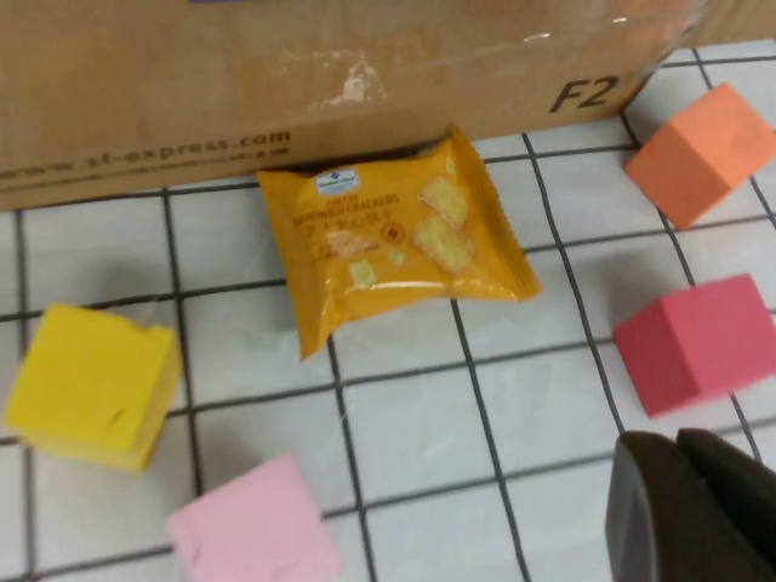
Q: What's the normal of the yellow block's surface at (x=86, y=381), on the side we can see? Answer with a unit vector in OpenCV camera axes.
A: (0.17, -0.43, -0.89)
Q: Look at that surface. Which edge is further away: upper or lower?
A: upper
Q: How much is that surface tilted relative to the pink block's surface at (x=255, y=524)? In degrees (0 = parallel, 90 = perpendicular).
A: 2 deg
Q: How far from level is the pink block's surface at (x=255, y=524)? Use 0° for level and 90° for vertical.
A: 1 deg
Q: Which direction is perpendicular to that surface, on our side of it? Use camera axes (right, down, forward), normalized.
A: (0.19, -0.40, -0.90)
